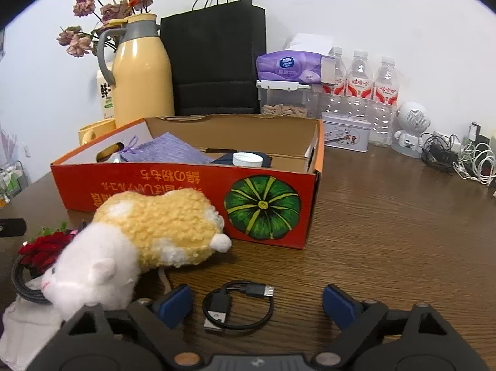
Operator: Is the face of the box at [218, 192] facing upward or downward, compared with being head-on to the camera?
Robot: Down.
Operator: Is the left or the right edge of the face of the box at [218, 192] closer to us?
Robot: Right.
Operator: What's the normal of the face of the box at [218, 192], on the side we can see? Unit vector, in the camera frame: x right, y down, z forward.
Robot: [-0.27, 0.46, -0.85]
